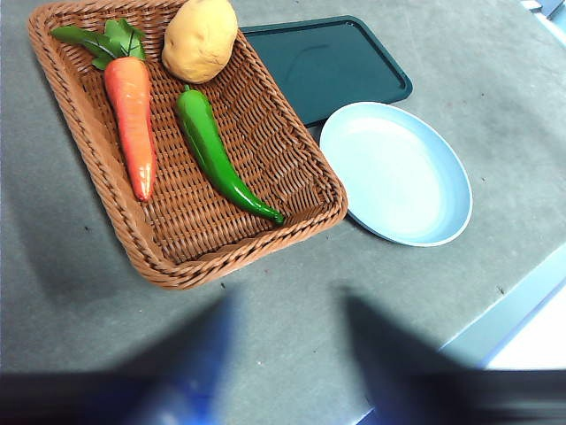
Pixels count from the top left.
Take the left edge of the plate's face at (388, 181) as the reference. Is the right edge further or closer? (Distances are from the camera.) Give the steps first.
Normal (right, down, forward): x=0.31, y=-0.47, z=-0.83
Result: Further.
